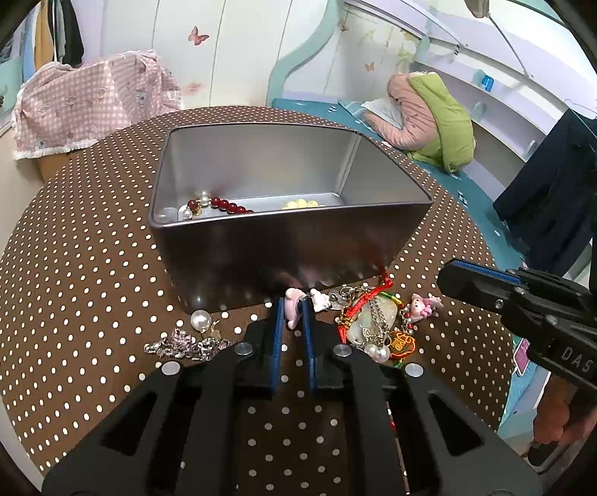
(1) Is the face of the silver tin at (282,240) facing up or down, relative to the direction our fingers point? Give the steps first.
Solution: Normal (right, down, forward): [0.35, 0.74, -0.57]
Fingers: [-0.04, -0.27, 0.96]
Result: down
